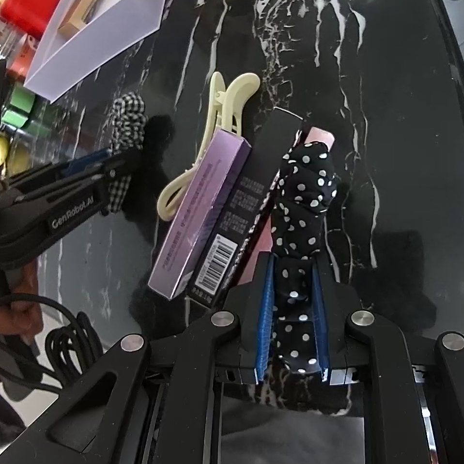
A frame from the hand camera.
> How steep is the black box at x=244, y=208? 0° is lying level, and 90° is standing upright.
0 deg
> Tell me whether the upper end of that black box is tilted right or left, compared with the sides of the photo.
Right
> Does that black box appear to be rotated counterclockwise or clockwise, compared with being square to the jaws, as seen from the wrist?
Clockwise
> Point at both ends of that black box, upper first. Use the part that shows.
x=291, y=112 and x=200, y=305
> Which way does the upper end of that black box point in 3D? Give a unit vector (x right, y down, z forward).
[0.42, -0.90, -0.15]
